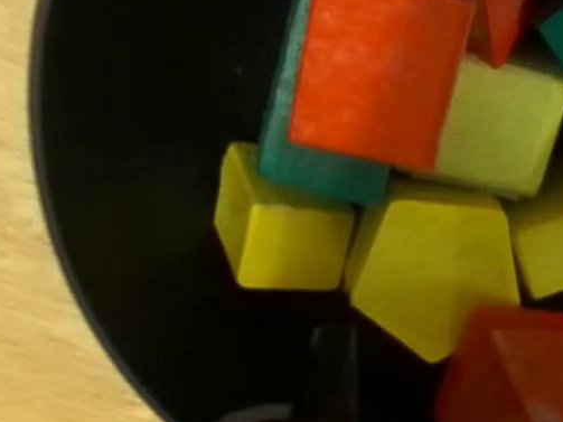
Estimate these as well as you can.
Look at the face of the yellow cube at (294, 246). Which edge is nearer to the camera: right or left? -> left
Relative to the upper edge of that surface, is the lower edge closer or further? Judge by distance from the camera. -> further
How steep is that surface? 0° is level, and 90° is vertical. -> 18 degrees
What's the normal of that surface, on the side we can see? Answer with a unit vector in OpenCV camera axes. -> (0.19, 0.50, -0.84)
